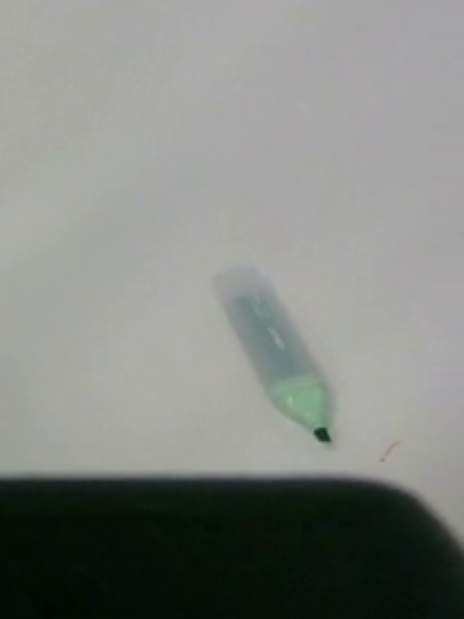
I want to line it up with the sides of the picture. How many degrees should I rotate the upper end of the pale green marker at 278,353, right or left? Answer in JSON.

{"turn": "right", "degrees": 28}

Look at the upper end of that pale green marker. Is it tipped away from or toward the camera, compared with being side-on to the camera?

away

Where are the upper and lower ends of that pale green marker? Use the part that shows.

232,268 and 327,443

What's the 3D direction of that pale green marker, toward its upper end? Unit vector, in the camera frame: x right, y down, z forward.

(-0.31, -0.71, 0.64)

